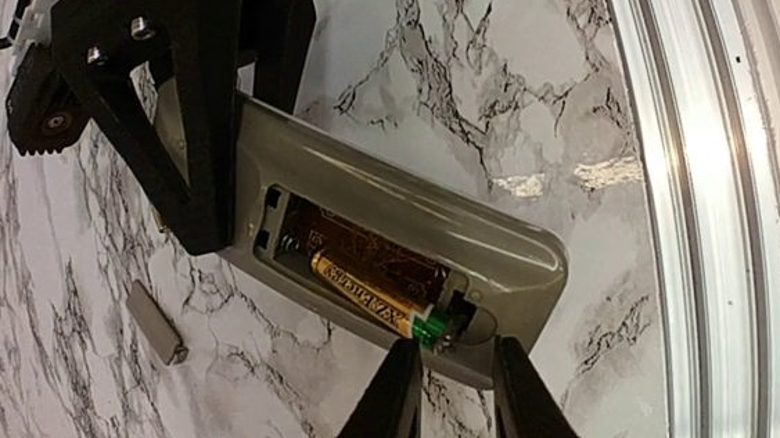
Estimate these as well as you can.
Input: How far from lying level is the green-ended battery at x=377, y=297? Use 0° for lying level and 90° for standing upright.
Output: 6°
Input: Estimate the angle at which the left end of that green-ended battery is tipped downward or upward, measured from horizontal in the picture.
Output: 33° upward
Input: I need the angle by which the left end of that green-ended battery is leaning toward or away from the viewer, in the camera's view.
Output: 20° away from the viewer
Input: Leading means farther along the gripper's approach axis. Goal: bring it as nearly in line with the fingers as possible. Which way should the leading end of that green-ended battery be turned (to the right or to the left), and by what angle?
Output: Turn it 59° to the right
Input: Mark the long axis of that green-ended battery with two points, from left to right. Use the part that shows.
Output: x=314, y=254 and x=442, y=337
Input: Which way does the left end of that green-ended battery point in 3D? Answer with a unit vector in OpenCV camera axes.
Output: (-0.79, -0.46, 0.40)
